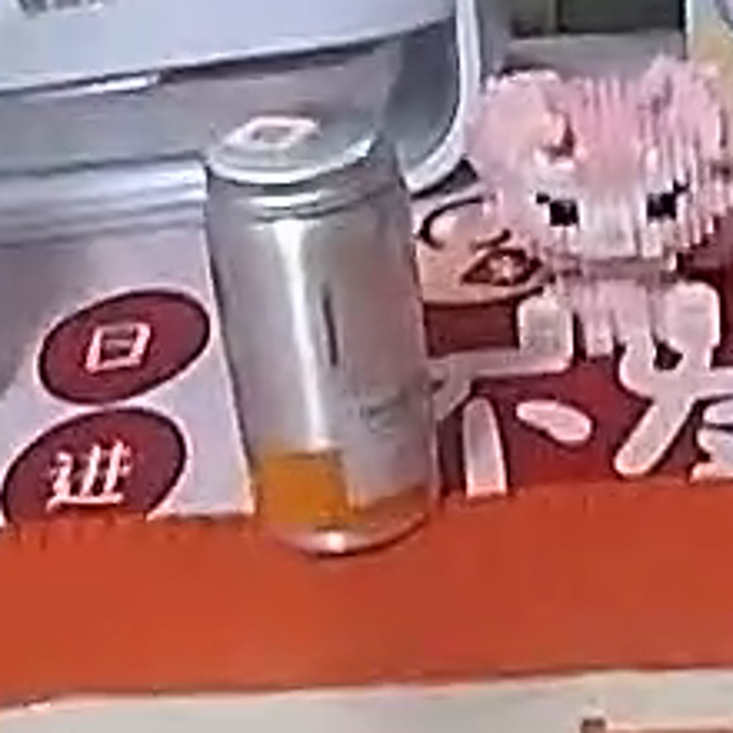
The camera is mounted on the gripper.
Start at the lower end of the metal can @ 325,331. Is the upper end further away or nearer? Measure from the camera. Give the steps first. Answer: Ends: upper 289,113; lower 362,551
Axis, lower to upper (right, down, forward): [-0.15, -0.88, -0.44]
Result: nearer
